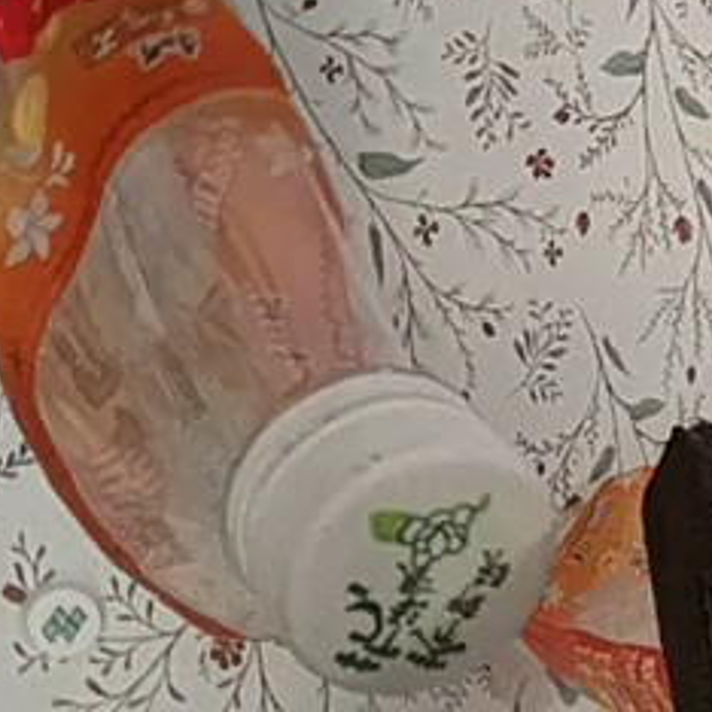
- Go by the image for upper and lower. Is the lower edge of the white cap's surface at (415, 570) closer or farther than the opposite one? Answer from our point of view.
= Farther.
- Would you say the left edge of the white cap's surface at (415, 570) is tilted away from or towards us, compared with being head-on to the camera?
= Towards us.
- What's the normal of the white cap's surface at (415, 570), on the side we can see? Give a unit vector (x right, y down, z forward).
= x=0.37, y=0.22, z=-0.90
